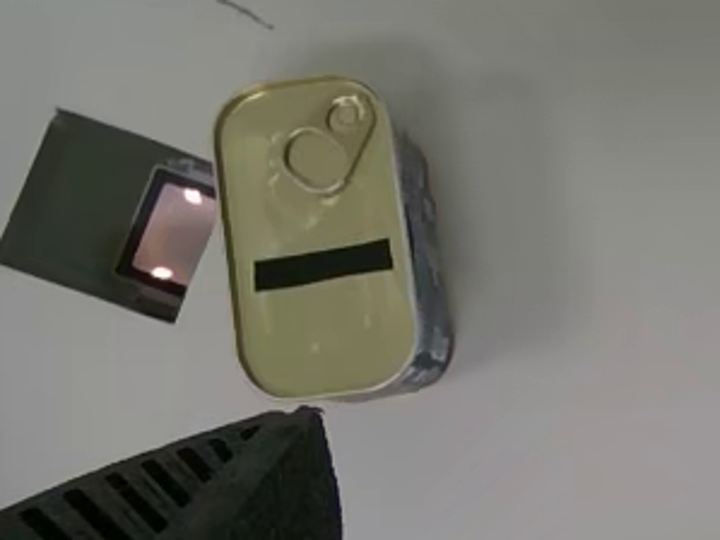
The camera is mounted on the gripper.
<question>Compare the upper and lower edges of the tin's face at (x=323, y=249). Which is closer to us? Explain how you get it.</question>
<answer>Normal (right, down, forward): [-0.34, -0.19, -0.92]
Result: Lower.</answer>
